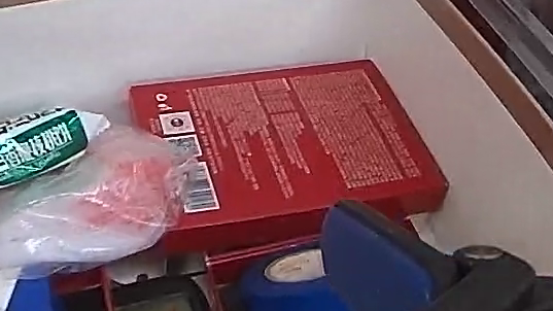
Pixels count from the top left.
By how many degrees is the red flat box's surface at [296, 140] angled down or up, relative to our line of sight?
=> 47° up.
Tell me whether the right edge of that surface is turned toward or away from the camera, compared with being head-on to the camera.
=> Away.
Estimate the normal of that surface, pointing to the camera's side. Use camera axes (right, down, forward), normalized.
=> (0.12, -0.71, -0.69)
